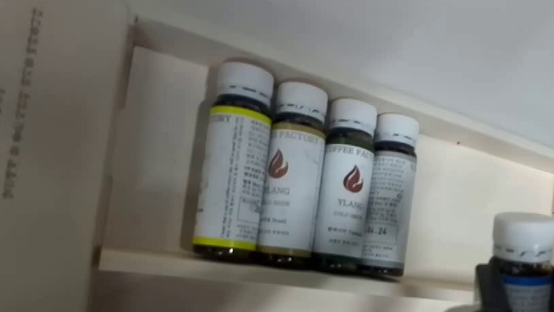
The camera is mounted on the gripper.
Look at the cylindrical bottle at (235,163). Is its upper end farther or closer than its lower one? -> Farther.
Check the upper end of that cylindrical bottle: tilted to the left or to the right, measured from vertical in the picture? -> To the right.
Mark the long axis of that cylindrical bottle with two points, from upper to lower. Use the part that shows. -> (250,64) and (221,259)
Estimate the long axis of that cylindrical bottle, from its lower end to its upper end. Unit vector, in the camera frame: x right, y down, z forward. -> (0.14, -0.94, 0.30)
